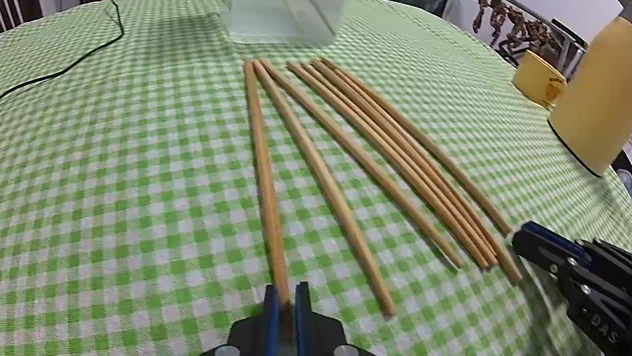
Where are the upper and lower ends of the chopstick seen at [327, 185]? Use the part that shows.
[254, 60] and [394, 314]
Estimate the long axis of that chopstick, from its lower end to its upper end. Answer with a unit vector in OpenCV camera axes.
x=-0.38, y=-0.71, z=0.58
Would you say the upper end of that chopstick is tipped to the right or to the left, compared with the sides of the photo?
to the left
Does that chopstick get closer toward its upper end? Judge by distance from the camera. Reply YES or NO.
NO
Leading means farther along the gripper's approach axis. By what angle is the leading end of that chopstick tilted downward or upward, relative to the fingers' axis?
41° upward
